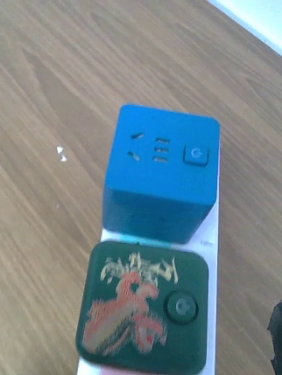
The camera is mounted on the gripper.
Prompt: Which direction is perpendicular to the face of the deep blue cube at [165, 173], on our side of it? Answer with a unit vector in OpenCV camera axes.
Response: x=0.15, y=-0.47, z=-0.87

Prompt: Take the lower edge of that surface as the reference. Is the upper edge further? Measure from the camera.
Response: Yep.

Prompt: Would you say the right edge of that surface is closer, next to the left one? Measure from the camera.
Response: Nope.

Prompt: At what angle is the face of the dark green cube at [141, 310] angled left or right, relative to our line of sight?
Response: Right by 7°.

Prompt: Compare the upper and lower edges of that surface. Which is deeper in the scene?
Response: Upper.

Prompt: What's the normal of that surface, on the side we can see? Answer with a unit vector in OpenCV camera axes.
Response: x=0.11, y=-0.49, z=-0.87

